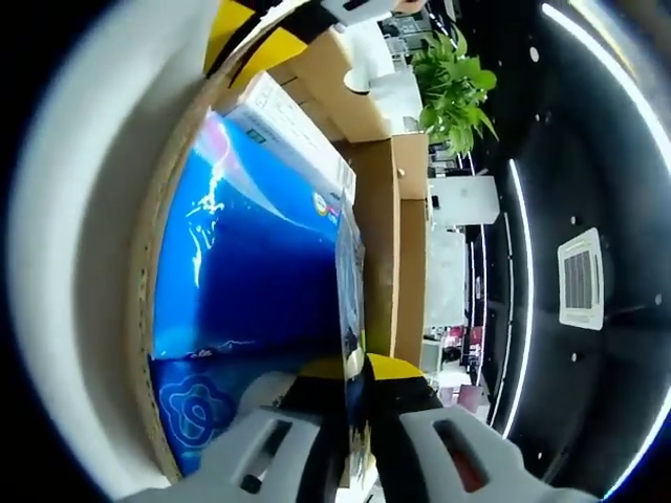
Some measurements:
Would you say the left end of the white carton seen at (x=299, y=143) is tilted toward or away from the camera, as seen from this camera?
Toward the camera.

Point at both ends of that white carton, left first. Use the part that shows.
(x=239, y=91) and (x=357, y=199)

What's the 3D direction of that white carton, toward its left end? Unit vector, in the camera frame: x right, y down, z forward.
[-0.50, -0.23, -0.83]

